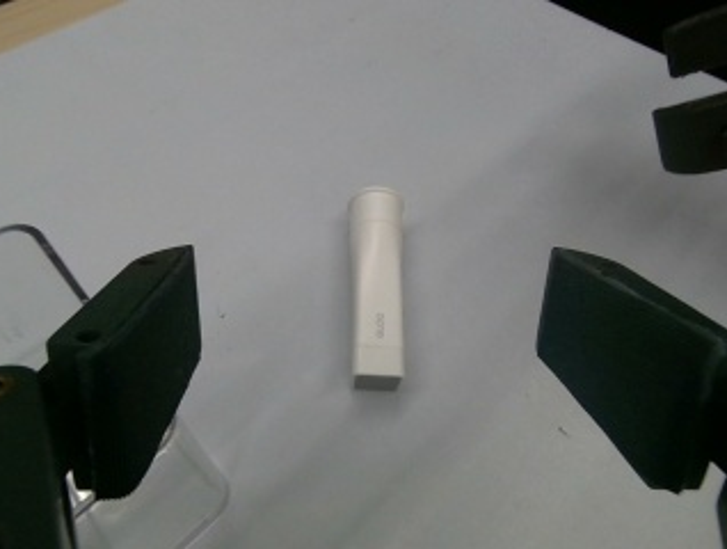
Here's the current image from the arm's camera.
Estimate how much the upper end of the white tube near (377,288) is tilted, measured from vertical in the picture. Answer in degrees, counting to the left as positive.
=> 2
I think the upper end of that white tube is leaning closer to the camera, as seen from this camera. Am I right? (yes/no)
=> no
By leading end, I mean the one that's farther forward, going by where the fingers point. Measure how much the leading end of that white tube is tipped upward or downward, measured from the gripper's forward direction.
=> 41 degrees up
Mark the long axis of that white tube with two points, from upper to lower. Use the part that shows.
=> (374,188) and (380,390)
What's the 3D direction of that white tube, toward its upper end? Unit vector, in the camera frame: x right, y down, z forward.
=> x=-0.01, y=-0.85, z=0.52
